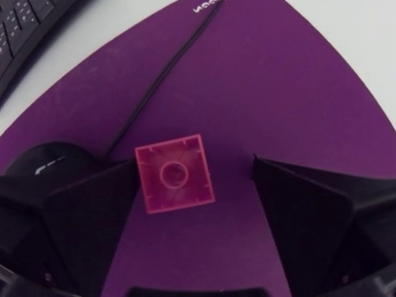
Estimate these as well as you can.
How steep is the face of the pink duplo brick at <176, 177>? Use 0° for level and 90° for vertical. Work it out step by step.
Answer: Normal (right, down, forward): [0.01, -0.11, -0.99]
Up: [-0.06, -0.14, -0.99]
Result: 4 deg
